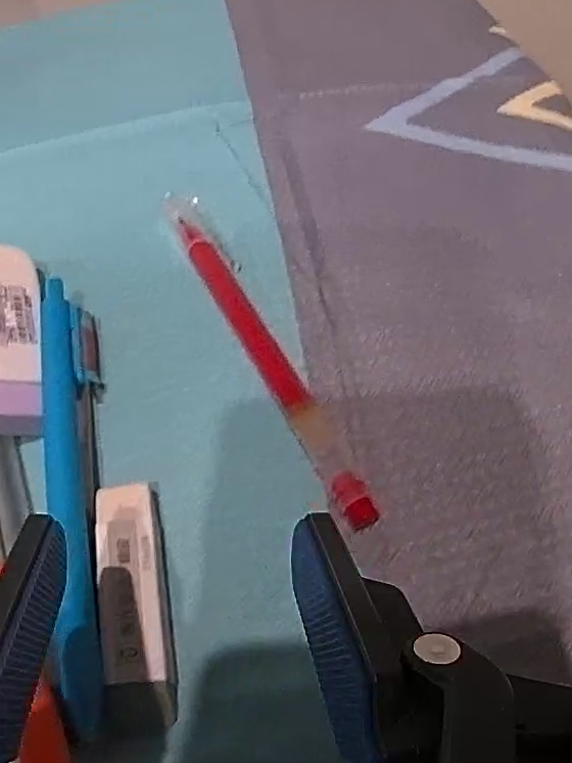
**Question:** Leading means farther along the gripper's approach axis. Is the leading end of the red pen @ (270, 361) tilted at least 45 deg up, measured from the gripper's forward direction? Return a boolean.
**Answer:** false

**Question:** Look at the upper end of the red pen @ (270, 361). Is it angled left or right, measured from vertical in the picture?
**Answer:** left

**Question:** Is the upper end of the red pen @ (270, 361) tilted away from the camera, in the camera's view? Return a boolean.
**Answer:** true

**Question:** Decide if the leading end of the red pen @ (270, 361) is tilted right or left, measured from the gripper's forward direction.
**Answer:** left

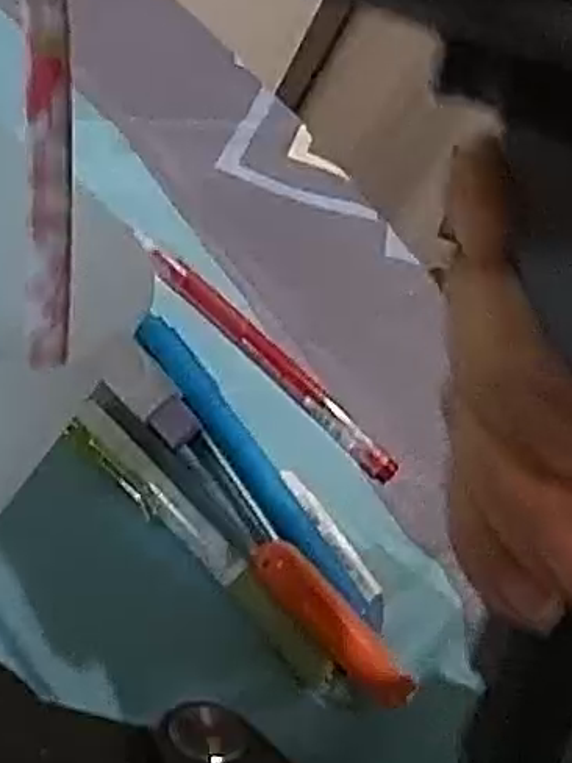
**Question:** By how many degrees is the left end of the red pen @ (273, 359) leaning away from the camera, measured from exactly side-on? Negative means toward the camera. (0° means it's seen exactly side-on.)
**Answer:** 1

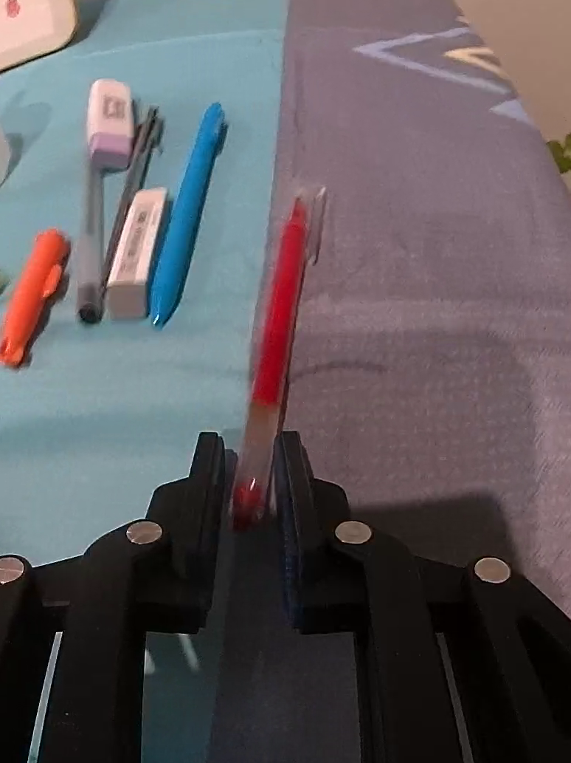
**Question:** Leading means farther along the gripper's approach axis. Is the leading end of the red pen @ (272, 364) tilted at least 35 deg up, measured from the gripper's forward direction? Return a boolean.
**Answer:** true

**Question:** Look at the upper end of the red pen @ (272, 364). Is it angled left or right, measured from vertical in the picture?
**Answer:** right

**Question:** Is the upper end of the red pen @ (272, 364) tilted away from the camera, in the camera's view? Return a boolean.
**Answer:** true

